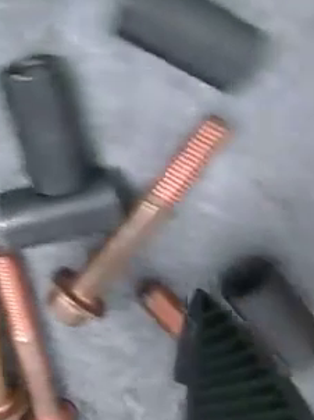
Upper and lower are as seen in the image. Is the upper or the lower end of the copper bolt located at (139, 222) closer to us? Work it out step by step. Ends: lower (59, 318); upper (223, 122)
Axis, upper to lower (right, down, forward): (-0.63, 0.76, 0.14)
Result: upper
